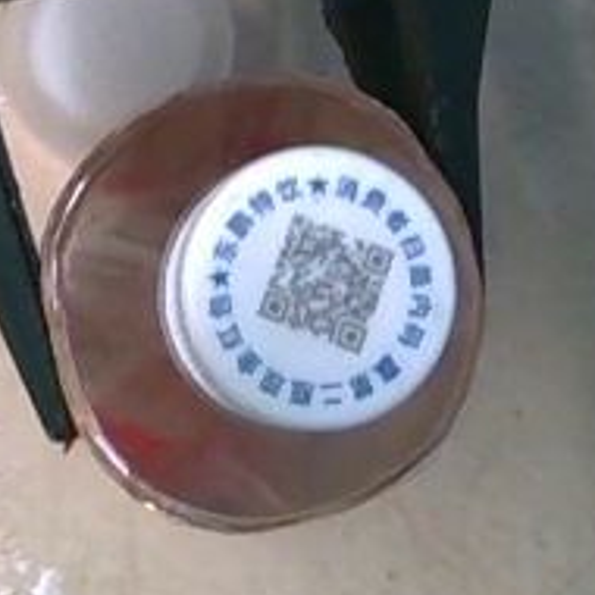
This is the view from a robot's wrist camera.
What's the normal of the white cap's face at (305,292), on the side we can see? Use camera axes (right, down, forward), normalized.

[0.12, 0.01, -0.99]

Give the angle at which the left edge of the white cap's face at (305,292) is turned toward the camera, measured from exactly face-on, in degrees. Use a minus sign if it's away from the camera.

8

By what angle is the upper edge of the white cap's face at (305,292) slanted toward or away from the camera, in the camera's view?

0 degrees

